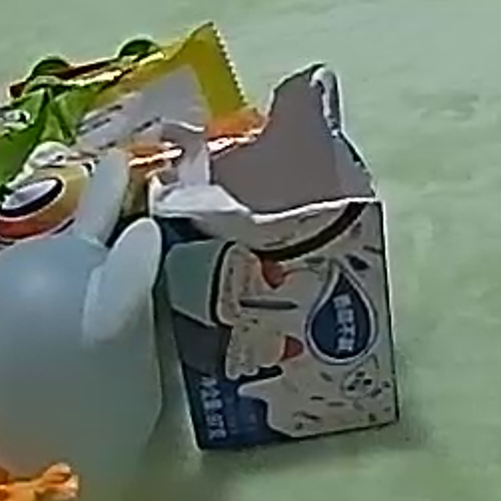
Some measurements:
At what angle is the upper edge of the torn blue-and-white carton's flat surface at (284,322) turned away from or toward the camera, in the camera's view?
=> 32° toward
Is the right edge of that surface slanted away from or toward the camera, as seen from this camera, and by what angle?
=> 6° away
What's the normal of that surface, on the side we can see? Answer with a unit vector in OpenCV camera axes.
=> (0.06, 0.48, -0.87)
